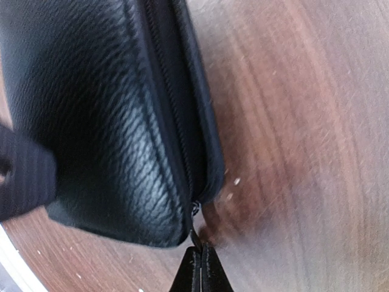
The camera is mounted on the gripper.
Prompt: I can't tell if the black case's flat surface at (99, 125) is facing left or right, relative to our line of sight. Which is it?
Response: left

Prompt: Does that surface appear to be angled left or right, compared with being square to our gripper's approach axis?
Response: left

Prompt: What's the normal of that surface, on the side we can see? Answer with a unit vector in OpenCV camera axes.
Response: [-0.22, 0.19, -0.96]

